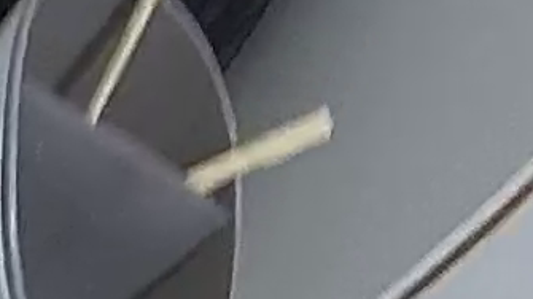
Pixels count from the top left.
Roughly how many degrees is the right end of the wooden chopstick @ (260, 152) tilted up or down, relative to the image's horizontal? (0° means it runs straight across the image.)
up by 23°

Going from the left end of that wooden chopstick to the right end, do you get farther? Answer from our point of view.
yes

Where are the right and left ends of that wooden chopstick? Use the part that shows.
(333, 120) and (186, 183)

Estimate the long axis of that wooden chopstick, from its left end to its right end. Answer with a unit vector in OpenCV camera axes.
(0.91, -0.37, 0.20)

